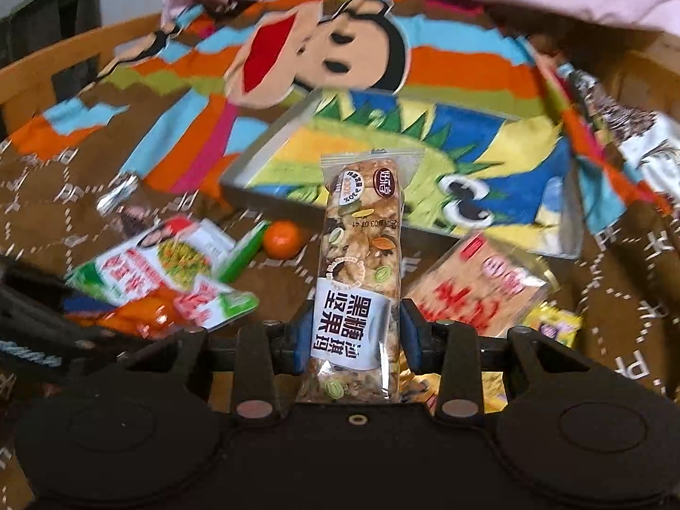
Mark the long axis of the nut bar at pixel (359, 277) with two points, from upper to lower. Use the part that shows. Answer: (361, 148) and (357, 405)
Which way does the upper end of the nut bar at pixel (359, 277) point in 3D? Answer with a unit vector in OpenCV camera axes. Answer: (0.04, -0.87, 0.49)
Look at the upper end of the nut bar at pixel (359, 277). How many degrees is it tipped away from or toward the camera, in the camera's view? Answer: 30° away
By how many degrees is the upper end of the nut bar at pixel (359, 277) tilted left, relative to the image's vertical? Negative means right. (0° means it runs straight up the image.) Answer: -1
